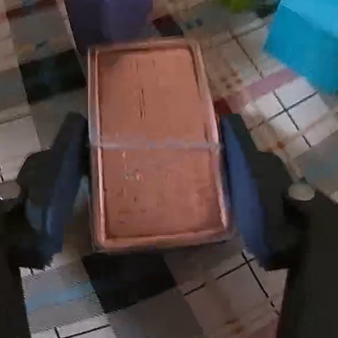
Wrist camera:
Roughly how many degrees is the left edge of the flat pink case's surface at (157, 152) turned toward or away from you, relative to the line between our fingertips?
Away by 1°.
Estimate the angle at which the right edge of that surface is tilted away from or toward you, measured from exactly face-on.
0°.
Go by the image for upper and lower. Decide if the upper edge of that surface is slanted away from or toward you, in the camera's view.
Away.
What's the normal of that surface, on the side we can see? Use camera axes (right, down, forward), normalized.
(0.03, -0.28, -0.96)
